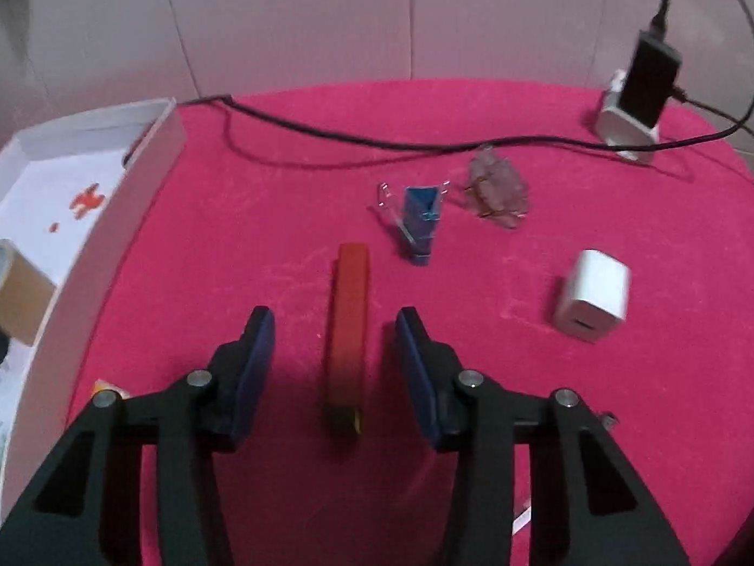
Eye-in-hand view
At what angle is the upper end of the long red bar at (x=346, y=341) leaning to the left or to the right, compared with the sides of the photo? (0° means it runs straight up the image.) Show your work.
Ends: upper (x=353, y=242); lower (x=338, y=439)
Result: 5° to the right.

